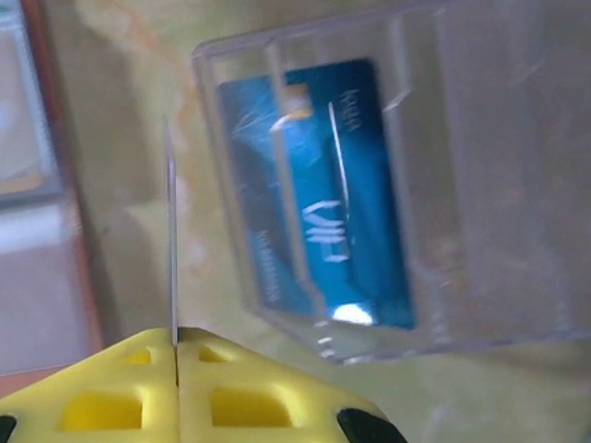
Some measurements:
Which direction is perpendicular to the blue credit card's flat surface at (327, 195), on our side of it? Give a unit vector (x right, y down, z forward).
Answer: (-0.41, 0.38, -0.83)
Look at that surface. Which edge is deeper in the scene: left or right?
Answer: left
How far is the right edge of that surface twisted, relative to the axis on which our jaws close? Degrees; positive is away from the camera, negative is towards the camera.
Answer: -37
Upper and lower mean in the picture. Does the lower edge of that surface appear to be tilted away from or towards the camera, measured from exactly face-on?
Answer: away
